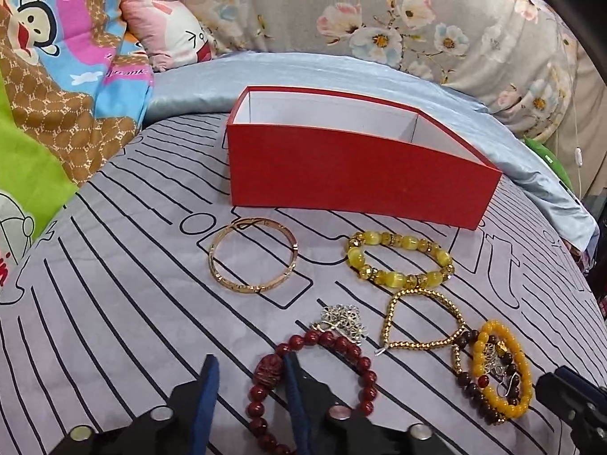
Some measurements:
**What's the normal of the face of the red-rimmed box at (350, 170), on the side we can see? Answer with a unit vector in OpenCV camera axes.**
x=0.07, y=0.65, z=-0.76

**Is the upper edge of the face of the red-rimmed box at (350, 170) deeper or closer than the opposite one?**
Closer

